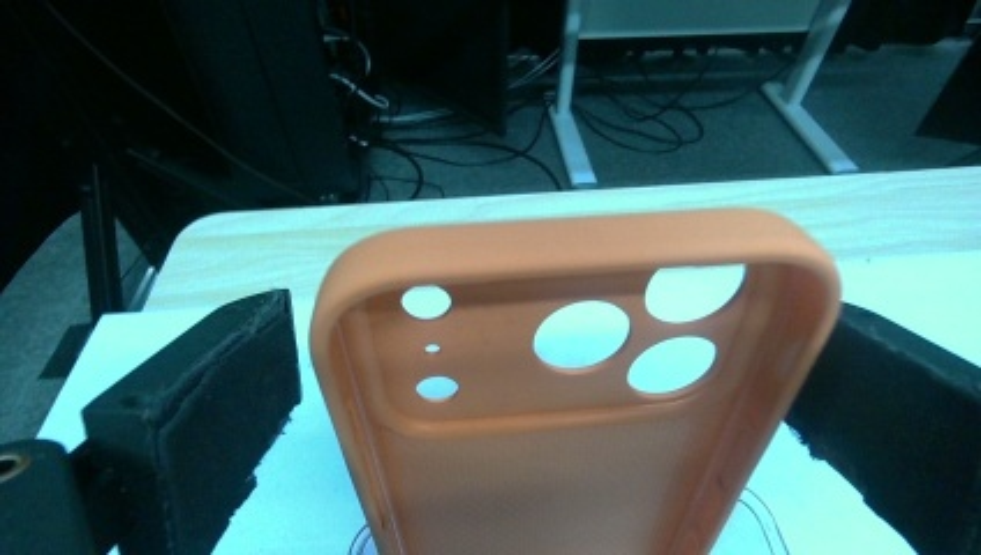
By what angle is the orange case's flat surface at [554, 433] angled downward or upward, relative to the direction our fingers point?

down by 18 degrees

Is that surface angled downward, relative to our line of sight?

yes

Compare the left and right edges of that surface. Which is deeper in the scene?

right

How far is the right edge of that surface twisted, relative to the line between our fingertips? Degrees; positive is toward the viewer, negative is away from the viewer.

-5

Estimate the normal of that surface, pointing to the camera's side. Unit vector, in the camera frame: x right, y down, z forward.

[0.09, 0.57, -0.82]

